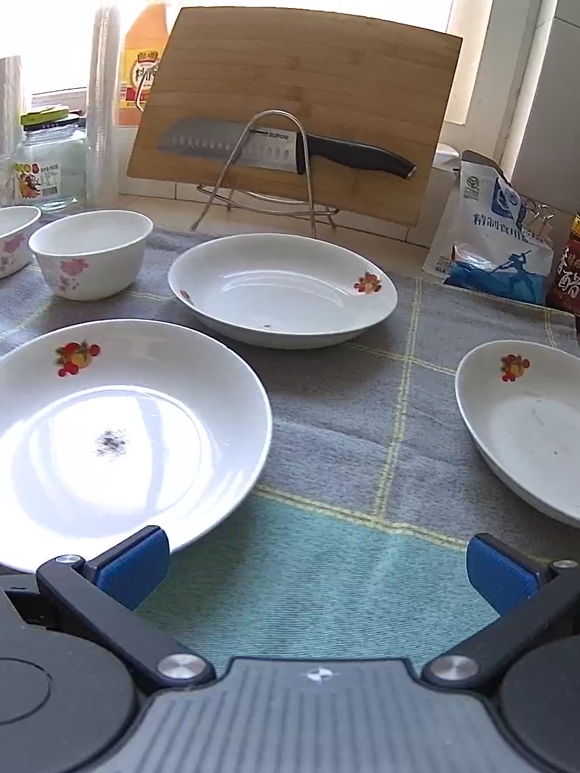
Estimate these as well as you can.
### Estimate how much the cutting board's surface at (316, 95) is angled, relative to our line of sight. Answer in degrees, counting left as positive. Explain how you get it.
Normal (right, down, forward): (-0.21, 0.22, -0.95)
Result: 10

